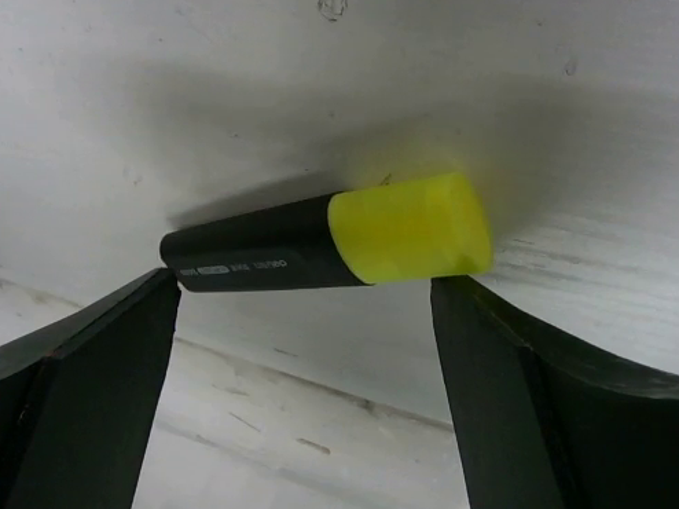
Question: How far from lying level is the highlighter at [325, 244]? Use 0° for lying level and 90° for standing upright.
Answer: 0 degrees

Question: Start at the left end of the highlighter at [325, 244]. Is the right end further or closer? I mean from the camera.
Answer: Closer

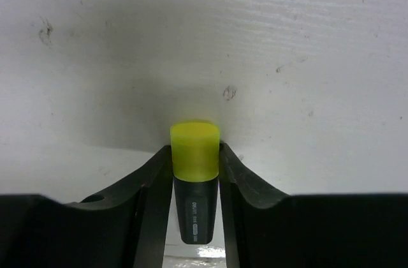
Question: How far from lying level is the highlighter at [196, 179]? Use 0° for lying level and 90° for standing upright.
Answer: 10 degrees

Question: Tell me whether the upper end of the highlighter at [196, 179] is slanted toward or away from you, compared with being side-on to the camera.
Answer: Toward

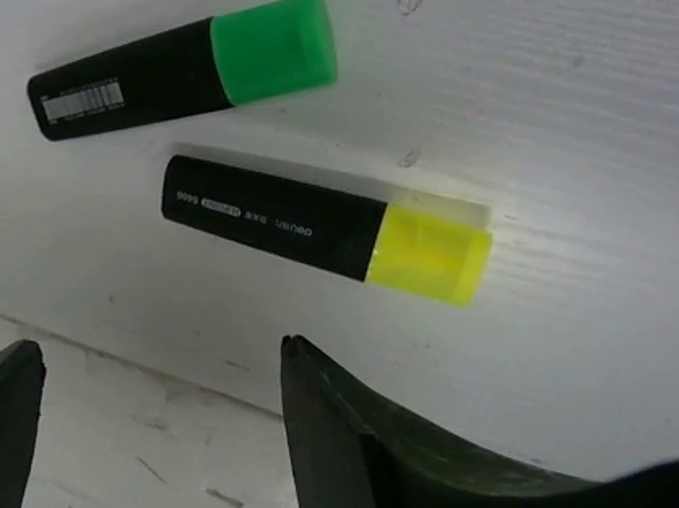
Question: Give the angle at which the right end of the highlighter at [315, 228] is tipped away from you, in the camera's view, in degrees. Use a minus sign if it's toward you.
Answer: -7

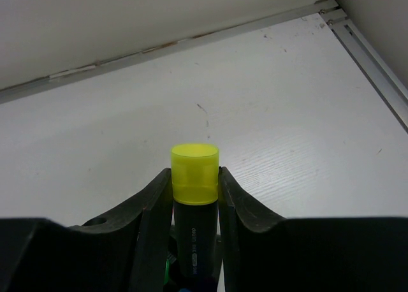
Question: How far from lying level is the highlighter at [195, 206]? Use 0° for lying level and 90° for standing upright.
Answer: 41 degrees

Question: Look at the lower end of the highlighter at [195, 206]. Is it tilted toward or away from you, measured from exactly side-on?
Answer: Away

